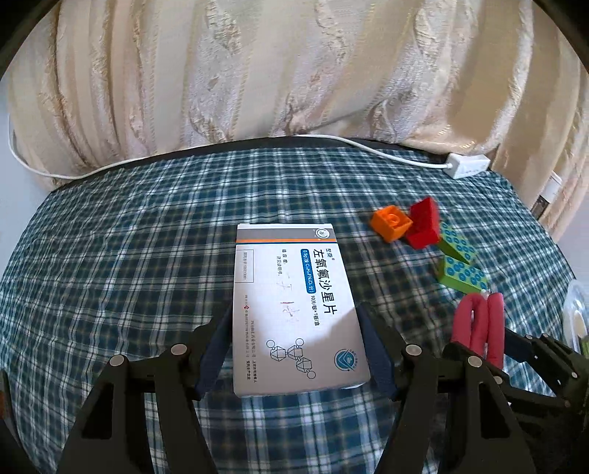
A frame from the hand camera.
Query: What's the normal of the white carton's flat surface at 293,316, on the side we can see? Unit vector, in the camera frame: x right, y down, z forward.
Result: x=0.12, y=-0.66, z=-0.74
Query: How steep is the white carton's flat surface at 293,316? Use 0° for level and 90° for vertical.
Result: 5 degrees
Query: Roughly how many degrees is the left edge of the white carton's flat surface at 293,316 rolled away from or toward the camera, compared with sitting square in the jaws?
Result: Toward the camera by 6 degrees
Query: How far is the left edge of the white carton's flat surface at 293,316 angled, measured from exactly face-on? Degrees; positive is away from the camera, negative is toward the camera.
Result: -7
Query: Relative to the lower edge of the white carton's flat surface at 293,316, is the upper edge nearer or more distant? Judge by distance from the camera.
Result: More distant
